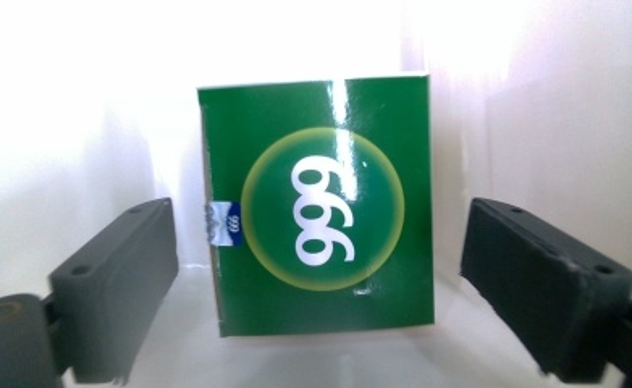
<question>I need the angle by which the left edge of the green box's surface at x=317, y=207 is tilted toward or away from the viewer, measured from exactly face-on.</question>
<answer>Toward the viewer by 3°.</answer>
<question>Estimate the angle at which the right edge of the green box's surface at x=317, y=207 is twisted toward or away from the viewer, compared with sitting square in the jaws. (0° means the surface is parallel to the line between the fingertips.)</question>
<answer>Toward the viewer by 2°.</answer>
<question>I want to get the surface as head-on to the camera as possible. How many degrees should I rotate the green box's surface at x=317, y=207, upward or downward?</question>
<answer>Turn it upward by 9°.</answer>
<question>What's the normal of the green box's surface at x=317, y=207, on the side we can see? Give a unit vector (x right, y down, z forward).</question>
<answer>[0.05, 0.12, -0.99]</answer>
